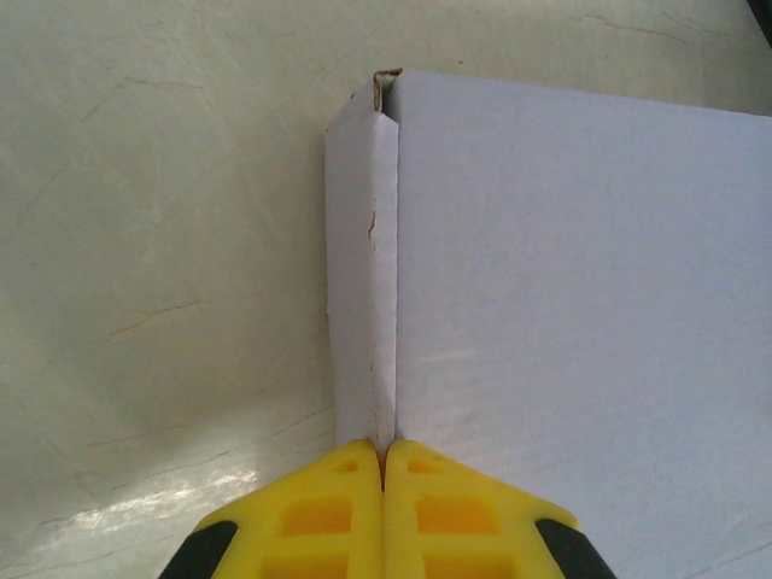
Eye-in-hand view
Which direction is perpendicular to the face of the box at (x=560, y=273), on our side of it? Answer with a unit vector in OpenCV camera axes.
[0.44, 0.14, -0.89]
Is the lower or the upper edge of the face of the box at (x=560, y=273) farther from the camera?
The lower edge.
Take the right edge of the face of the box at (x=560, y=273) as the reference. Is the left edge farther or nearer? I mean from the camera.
Nearer.
